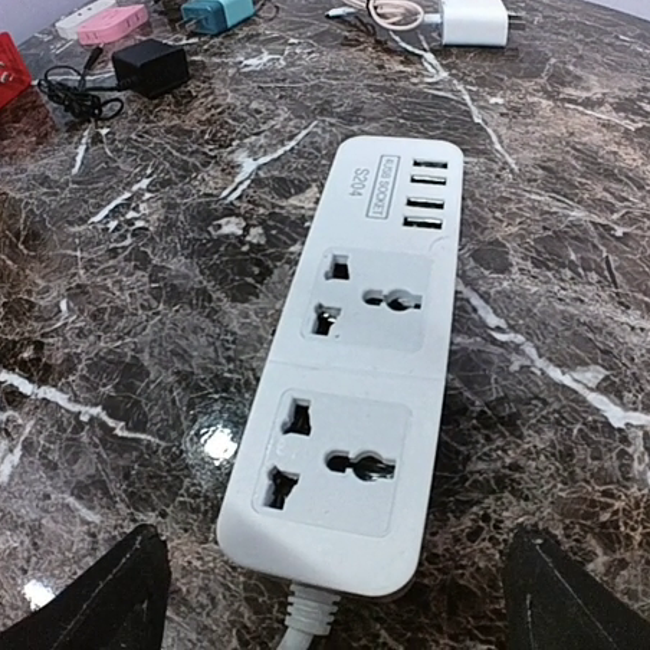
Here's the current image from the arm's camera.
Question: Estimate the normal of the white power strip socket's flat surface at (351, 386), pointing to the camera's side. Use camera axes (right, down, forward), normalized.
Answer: x=-0.14, y=-0.54, z=-0.83

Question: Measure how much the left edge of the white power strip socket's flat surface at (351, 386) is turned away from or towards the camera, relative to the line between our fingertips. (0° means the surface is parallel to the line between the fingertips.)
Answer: 6 deg away from the camera

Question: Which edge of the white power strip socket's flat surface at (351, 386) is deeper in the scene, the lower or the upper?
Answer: The upper edge

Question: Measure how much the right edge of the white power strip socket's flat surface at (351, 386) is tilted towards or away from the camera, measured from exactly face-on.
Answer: 6 deg towards the camera

